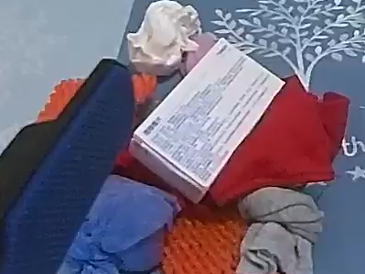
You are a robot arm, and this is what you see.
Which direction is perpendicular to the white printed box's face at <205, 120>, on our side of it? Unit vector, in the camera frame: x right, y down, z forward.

(0.20, -0.39, -0.90)

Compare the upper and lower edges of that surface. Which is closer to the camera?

Lower

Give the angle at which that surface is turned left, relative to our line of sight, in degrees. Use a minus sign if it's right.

-15

